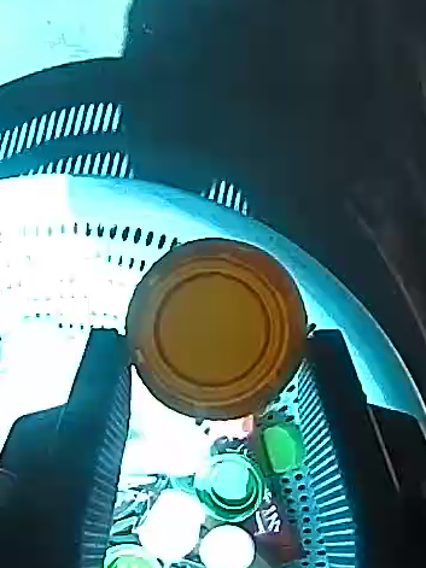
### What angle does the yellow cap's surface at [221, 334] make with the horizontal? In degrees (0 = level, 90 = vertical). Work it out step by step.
Normal (right, down, forward): (0.06, -0.11, -0.99)
Up: (0.19, -0.29, -0.94)
Result: 13 degrees.

